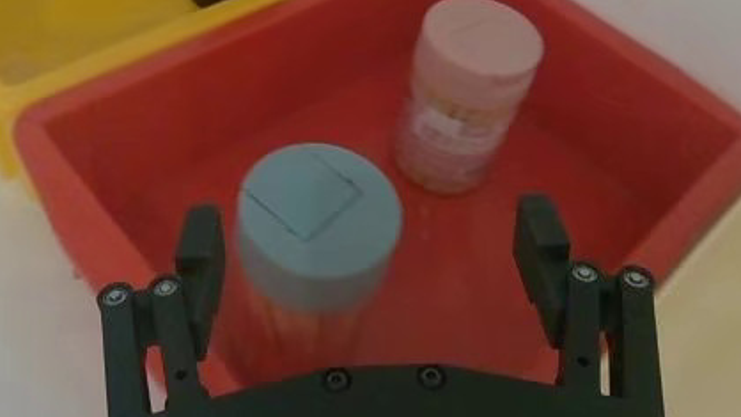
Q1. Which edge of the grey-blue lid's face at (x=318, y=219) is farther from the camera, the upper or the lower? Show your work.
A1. Normal (right, down, forward): [0.14, -0.51, -0.85]
Result: The upper edge.

